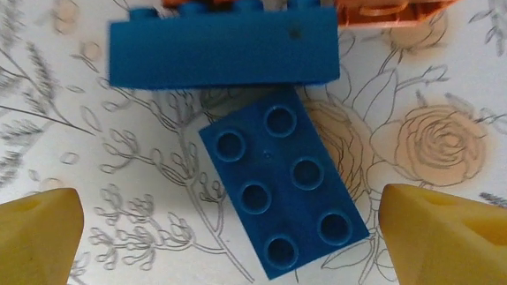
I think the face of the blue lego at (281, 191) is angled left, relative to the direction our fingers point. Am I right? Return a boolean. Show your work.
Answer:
Normal (right, down, forward): (-0.10, 0.11, -0.99)
Fingers: (-0.07, -0.59, 0.80)
Result: true
